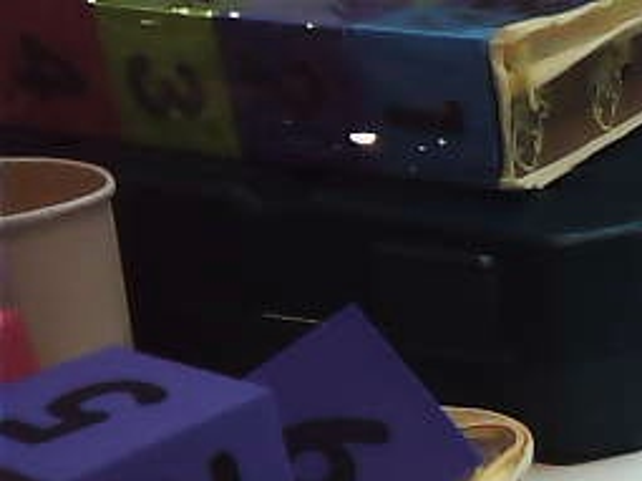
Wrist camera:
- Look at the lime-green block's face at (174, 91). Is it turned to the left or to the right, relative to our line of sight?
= Left.
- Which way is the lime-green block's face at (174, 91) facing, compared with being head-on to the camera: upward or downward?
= Down.
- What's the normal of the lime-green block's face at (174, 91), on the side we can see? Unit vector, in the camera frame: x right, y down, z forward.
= x=-0.54, y=0.34, z=-0.77
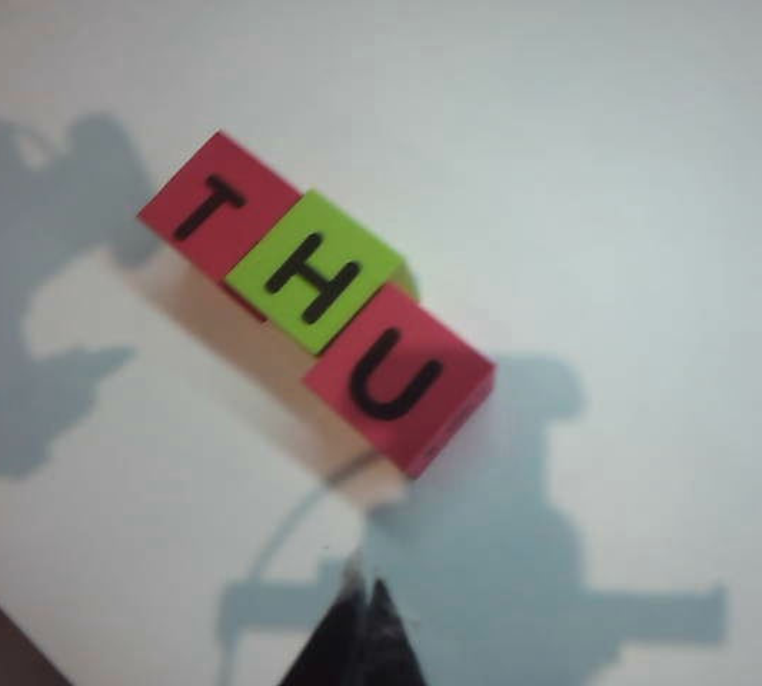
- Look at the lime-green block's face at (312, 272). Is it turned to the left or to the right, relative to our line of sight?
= Left.
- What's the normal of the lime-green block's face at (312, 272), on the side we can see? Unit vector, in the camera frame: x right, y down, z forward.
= x=-0.16, y=-0.30, z=-0.94
